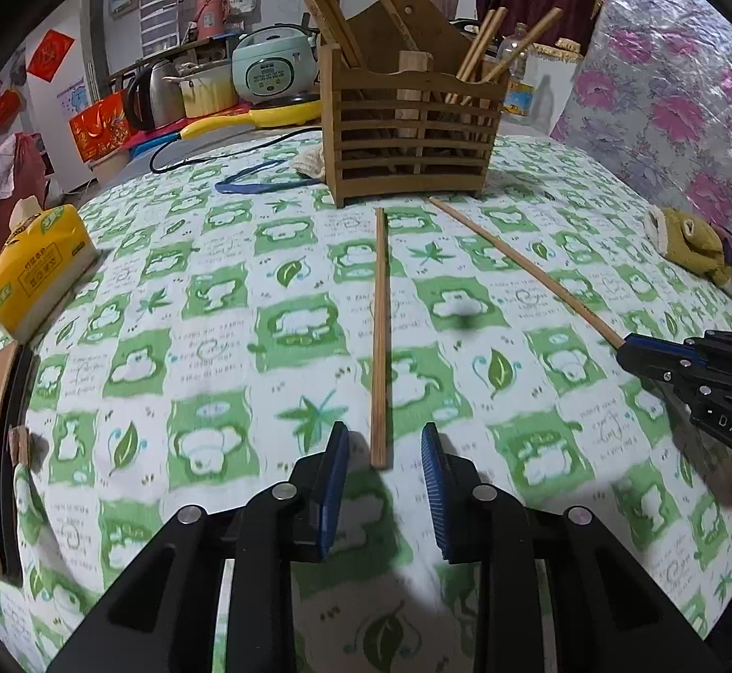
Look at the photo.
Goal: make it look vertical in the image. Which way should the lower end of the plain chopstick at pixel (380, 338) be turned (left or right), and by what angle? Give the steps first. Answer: Ends: lower (378, 468); upper (383, 207)
Result: Turn it right by 1 deg.
